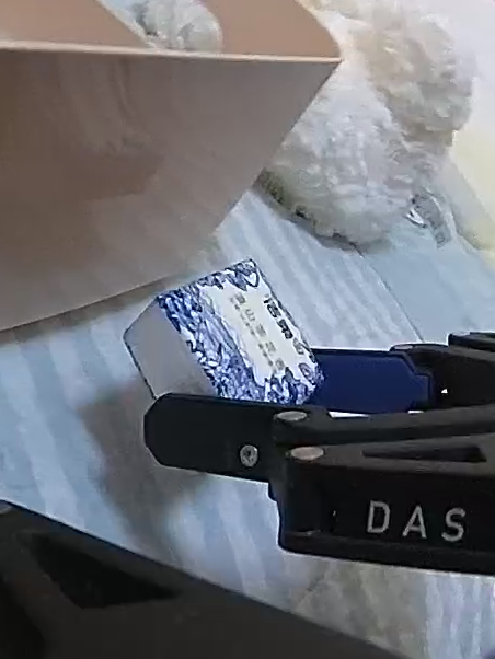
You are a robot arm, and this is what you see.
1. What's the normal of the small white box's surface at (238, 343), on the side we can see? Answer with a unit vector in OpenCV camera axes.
x=0.66, y=-0.55, z=-0.51
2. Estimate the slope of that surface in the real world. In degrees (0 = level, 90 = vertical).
4°
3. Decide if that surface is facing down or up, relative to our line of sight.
Up
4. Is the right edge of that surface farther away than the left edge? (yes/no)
Yes
